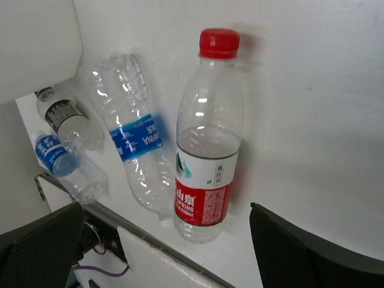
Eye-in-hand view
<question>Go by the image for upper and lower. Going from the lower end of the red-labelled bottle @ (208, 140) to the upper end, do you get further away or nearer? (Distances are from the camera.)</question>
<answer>nearer</answer>
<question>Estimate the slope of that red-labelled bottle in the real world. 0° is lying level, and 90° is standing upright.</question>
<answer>9 degrees</answer>
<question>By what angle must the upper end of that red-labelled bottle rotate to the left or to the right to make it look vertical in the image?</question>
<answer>turn it 6 degrees left</answer>
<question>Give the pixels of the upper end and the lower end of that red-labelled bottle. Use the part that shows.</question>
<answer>(220, 28) and (197, 242)</answer>
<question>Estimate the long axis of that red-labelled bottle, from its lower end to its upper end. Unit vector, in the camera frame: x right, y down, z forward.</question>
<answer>x=0.08, y=-0.94, z=-0.33</answer>
